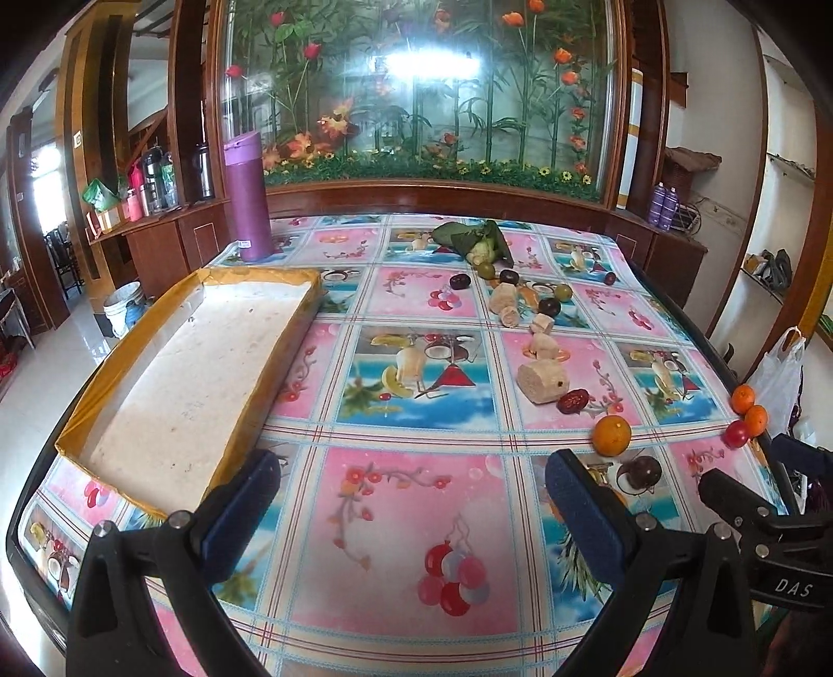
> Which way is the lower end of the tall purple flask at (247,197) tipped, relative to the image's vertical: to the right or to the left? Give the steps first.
Ends: lower (259,260); upper (239,134)
Result: right
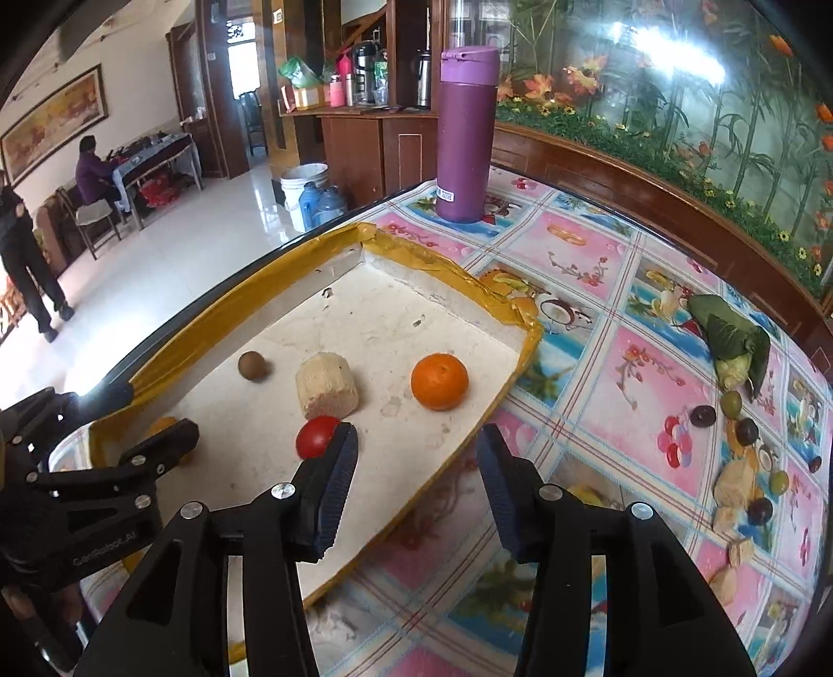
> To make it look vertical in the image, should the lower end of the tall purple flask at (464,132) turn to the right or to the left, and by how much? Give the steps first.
Ends: lower (459,222); upper (466,44)
Result: turn it 2 degrees right
